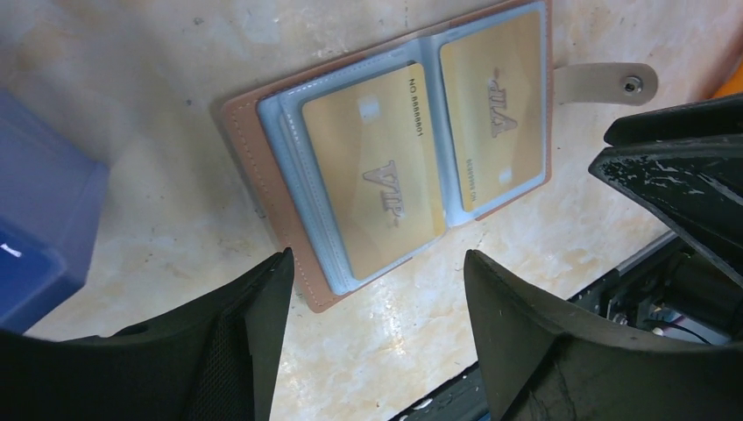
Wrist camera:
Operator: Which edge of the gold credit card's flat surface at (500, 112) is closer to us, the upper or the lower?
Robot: The upper edge
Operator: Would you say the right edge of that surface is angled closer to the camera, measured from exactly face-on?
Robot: No
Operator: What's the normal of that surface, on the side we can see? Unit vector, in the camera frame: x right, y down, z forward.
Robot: x=0.45, y=0.37, z=-0.81
